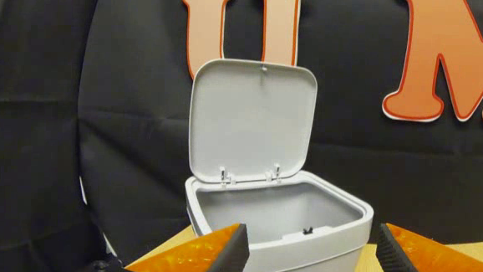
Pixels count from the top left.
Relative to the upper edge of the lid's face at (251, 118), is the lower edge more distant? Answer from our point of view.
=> yes
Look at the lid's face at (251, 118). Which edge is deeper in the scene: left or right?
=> the right edge
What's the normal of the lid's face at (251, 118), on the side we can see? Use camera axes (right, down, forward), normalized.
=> x=0.33, y=0.31, z=-0.89
